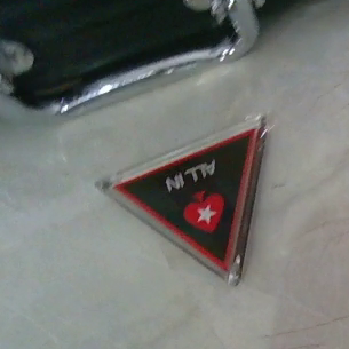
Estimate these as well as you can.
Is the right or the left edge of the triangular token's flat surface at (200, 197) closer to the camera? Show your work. Normal (right, down, forward): (-0.39, -0.45, -0.80)
Result: Right
